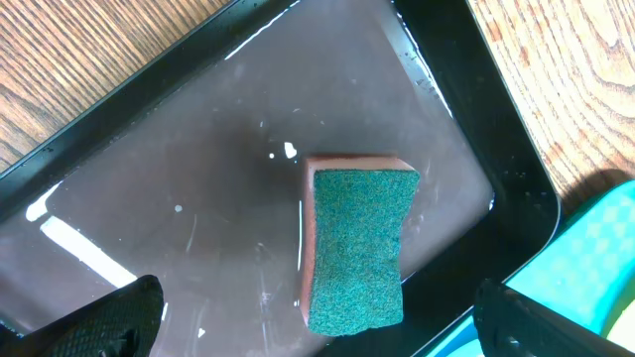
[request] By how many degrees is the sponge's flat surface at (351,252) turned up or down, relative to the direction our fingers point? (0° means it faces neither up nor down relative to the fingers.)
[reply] 14° up
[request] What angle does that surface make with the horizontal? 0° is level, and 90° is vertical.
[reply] 3°
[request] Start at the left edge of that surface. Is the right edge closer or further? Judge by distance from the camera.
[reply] further
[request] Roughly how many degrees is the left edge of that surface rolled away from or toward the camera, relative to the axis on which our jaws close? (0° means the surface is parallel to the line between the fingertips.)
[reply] 10° toward the camera
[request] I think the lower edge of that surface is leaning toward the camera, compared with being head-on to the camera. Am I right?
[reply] nope
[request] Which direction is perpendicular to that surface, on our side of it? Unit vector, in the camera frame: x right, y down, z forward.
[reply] [0.17, 0.21, -0.96]
